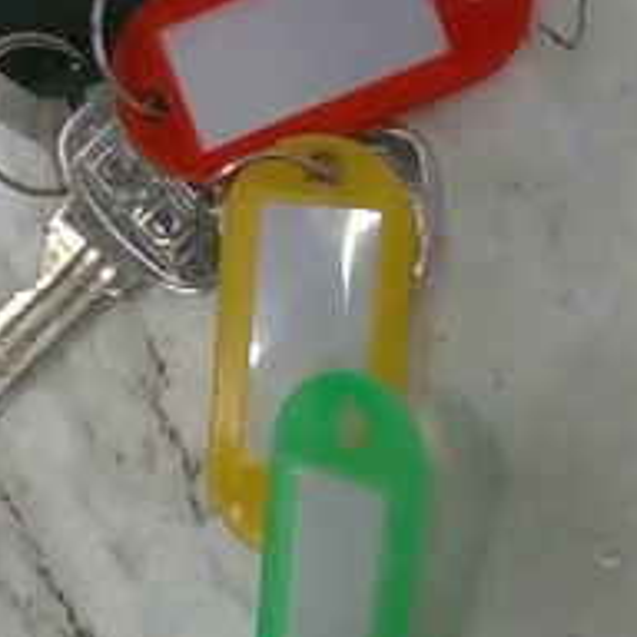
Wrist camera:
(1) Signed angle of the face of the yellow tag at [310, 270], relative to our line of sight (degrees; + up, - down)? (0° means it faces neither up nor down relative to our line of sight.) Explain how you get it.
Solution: Normal (right, down, forward): x=-0.13, y=-0.05, z=-0.99
Result: 5
